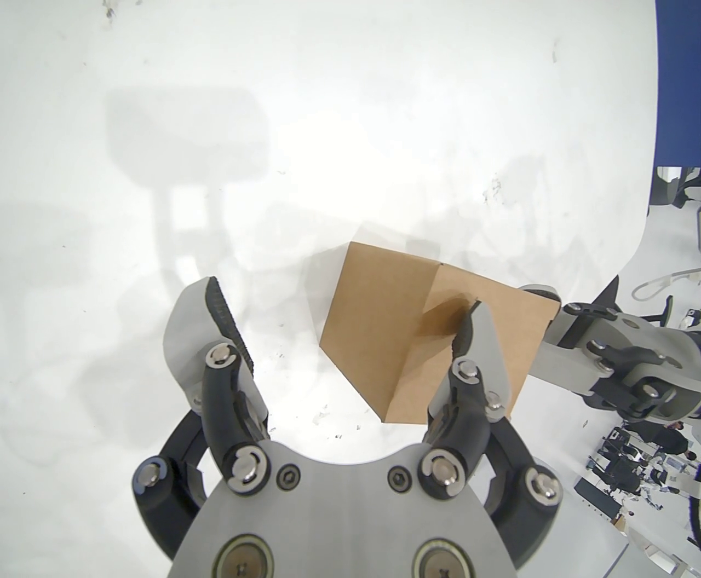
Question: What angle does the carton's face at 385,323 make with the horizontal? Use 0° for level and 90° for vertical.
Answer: 90°

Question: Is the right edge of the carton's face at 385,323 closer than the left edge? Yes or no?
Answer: yes

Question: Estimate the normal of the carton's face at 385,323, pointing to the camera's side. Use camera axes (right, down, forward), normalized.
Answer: x=-0.84, y=-0.15, z=-0.53

